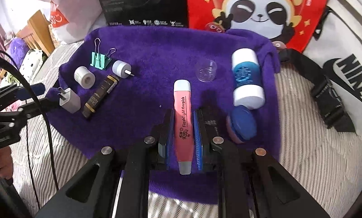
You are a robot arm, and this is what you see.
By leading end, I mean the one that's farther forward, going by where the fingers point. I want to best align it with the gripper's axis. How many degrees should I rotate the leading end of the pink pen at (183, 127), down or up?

Turn it 44° down

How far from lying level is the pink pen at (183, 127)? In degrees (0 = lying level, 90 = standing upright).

5°

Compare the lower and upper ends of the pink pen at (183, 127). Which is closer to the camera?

The lower end

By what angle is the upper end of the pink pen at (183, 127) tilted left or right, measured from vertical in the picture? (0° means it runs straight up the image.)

2° left

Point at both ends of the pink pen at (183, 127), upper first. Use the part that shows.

(181, 79) and (185, 174)

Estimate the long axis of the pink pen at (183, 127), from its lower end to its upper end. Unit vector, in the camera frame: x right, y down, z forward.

[-0.03, -0.95, 0.31]

